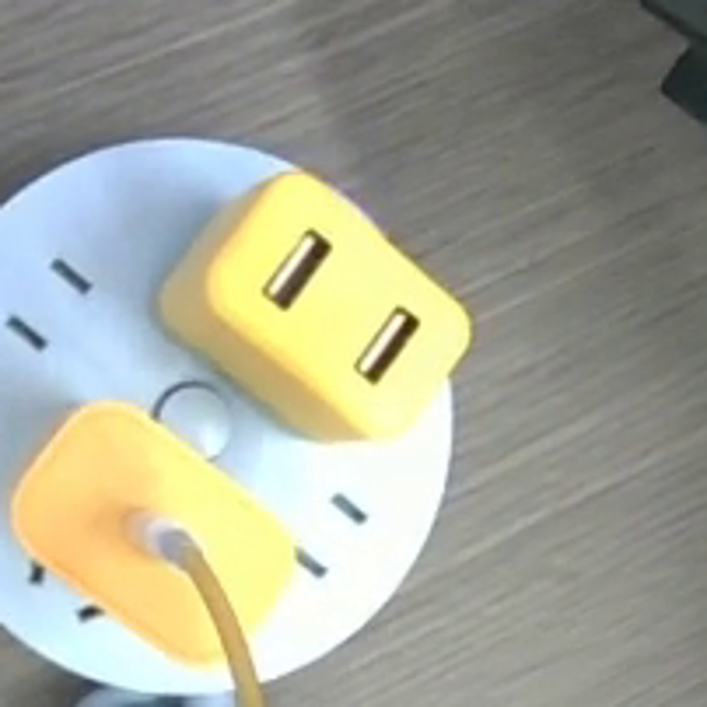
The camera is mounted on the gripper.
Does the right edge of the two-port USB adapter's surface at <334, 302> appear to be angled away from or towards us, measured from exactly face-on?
away from us
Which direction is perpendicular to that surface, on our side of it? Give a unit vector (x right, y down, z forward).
[0.27, 0.01, -0.96]
